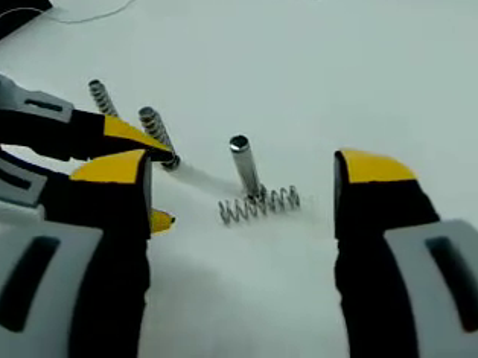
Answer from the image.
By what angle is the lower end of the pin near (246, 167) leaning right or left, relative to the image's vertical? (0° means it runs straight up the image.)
Right by 17°.

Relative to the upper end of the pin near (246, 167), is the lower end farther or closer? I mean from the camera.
Farther.

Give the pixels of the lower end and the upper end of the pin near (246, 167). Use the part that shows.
(255, 198) and (236, 135)

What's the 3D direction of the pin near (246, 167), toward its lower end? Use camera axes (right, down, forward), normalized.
[0.19, 0.57, 0.80]

